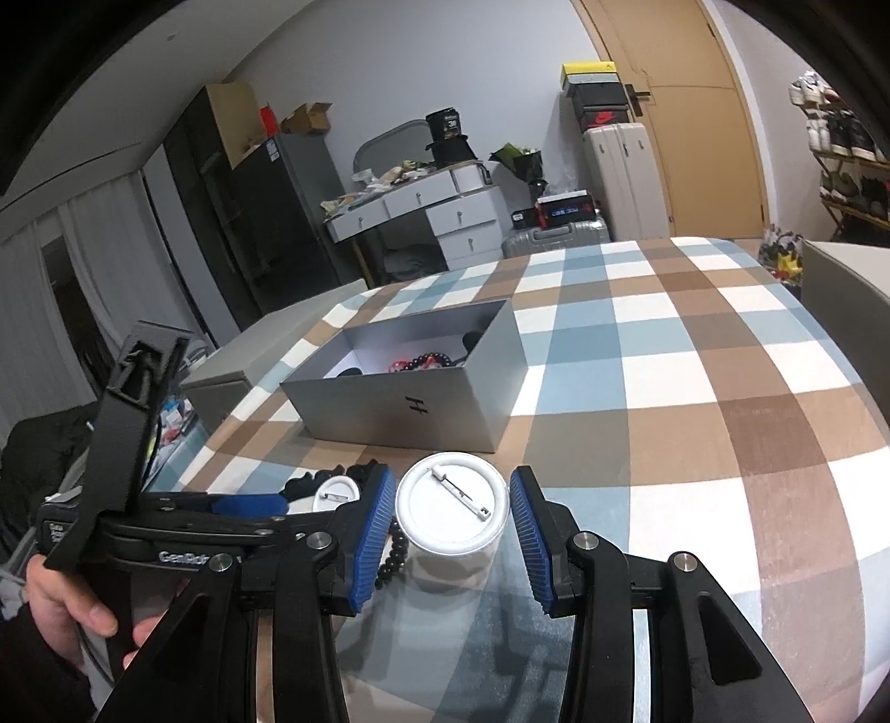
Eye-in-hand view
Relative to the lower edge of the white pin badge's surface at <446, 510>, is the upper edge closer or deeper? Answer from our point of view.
deeper
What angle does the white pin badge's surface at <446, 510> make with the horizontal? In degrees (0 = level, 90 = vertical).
25 degrees
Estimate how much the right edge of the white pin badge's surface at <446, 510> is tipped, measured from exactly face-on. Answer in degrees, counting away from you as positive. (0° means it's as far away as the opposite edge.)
-2
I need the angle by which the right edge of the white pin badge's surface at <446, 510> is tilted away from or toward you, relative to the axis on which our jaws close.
1 degree toward
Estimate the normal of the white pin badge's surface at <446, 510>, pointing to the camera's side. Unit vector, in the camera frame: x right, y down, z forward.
(-0.03, -0.69, -0.72)
